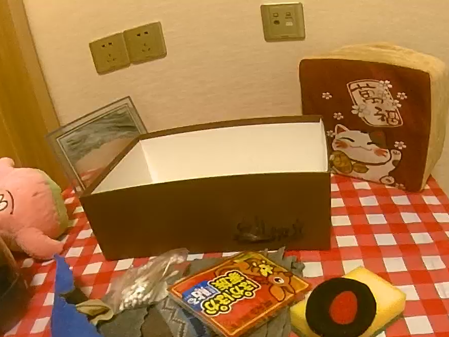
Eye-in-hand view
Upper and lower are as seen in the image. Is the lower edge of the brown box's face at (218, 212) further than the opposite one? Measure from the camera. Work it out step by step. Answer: Normal (right, down, forward): [-0.17, 0.43, -0.89]
Result: Yes
